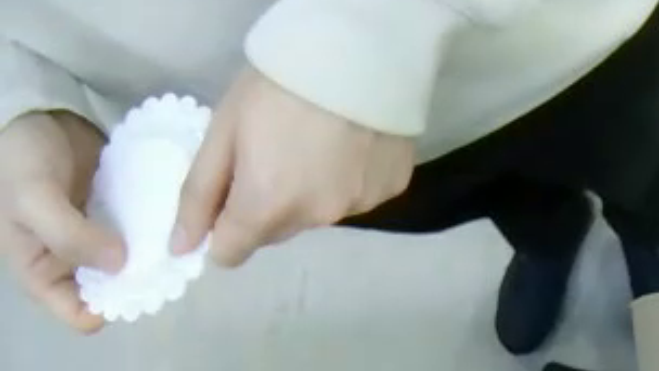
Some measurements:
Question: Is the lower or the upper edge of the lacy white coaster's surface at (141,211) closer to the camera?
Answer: Lower

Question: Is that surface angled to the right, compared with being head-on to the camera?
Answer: No

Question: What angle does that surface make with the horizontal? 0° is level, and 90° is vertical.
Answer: 11 deg

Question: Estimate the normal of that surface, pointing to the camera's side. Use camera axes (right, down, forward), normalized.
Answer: (-0.34, -0.34, -0.88)

